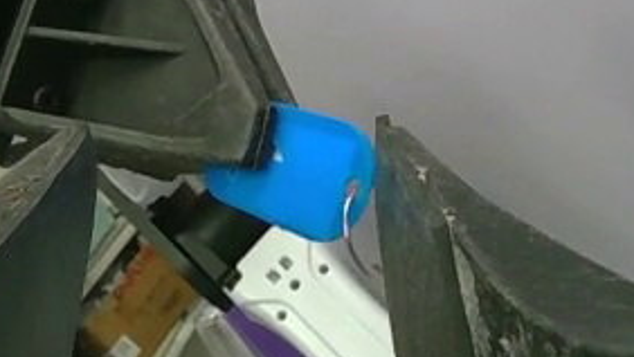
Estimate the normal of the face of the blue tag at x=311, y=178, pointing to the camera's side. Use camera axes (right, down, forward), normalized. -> x=-0.63, y=-0.21, z=-0.75
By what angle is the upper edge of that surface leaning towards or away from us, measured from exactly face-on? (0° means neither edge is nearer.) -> 16° away
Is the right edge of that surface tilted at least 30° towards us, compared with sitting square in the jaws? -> yes
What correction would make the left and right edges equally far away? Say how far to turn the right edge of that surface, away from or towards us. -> turn it 41° away from us
